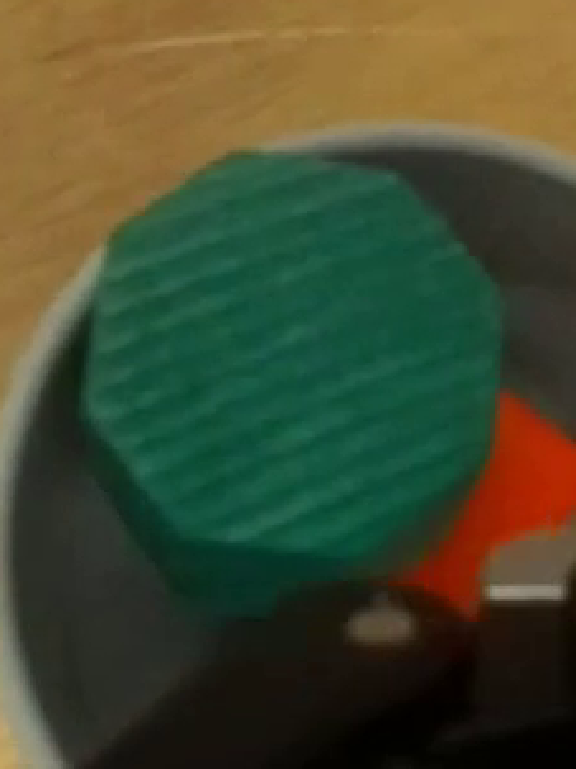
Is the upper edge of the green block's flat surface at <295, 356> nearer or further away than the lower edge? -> further away
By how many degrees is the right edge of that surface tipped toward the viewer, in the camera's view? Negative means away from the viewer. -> -5
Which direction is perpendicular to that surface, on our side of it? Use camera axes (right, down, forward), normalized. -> (0.08, -0.26, -0.96)
